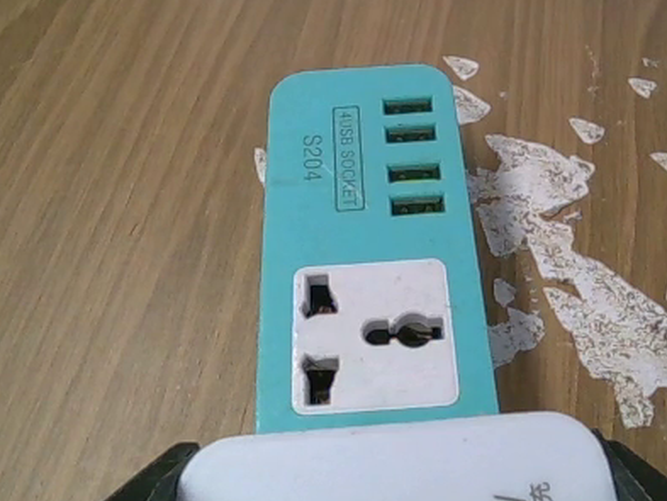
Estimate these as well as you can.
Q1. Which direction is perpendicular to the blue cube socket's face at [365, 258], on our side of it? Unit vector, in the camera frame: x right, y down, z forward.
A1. (-0.11, -0.50, -0.86)

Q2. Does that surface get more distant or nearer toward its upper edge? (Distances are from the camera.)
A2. more distant

